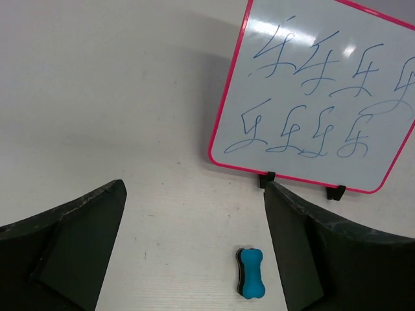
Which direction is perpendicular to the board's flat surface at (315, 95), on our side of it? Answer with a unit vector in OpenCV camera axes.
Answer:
(0.16, 0.34, -0.93)
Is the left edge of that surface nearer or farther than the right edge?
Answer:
Nearer.
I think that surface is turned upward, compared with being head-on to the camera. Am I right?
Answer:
No.
